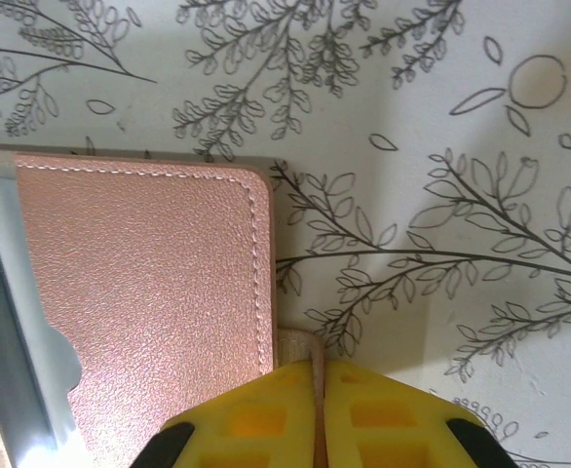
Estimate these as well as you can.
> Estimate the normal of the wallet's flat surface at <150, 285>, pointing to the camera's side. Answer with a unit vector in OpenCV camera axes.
x=-0.24, y=0.31, z=-0.92
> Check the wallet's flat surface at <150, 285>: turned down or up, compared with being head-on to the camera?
down
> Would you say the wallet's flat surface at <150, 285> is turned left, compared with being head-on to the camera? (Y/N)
Y
